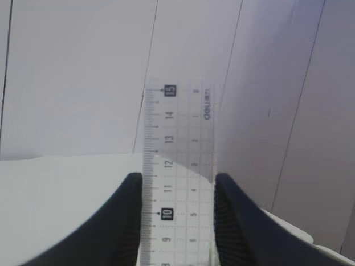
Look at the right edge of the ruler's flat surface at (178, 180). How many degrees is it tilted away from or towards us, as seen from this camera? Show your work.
Normal (right, down, forward): [0.08, -0.02, -1.00]
Result: 5° away from us
